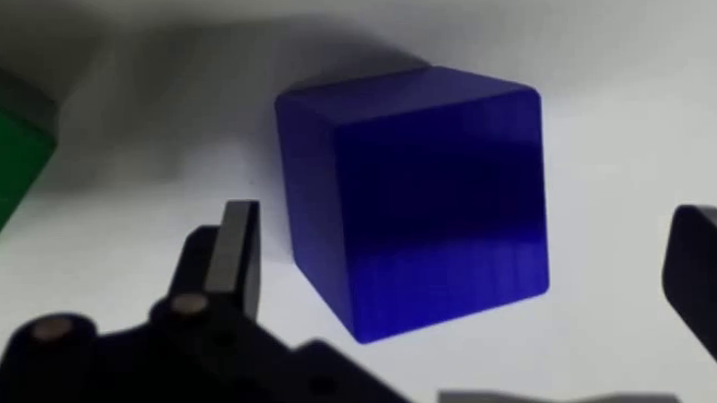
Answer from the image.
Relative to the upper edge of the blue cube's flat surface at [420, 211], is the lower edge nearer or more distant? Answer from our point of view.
More distant
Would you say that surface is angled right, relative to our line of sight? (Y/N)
Y
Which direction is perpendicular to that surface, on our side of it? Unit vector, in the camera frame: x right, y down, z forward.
[0.37, 0.26, -0.89]
